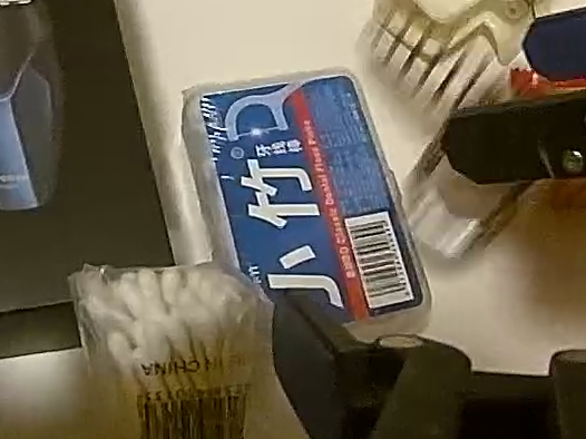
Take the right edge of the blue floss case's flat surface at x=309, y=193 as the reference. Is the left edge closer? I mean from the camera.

yes

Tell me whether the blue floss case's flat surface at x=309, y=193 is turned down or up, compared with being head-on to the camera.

up

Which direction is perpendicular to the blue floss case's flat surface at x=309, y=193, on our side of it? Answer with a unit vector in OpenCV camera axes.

(0.19, -0.40, -0.90)

